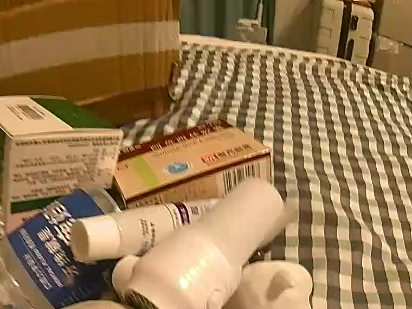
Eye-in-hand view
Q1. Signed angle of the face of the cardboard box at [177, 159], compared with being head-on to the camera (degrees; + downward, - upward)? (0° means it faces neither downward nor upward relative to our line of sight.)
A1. -57

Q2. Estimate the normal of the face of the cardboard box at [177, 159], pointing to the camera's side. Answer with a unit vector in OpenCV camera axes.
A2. (-0.05, -0.84, -0.54)

